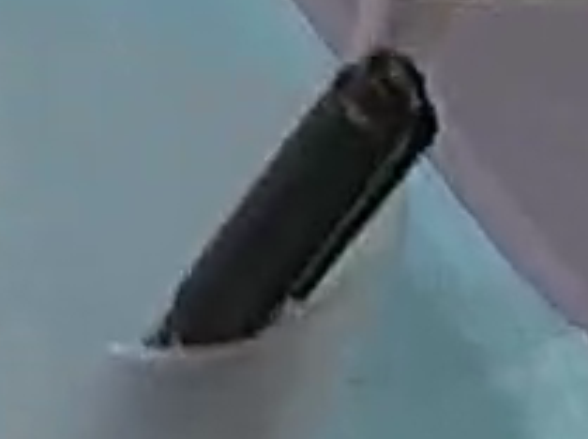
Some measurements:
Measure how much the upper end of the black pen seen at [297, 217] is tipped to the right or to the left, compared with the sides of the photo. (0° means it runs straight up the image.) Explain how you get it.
Ends: upper [420, 66]; lower [171, 366]
Result: to the right by 40 degrees
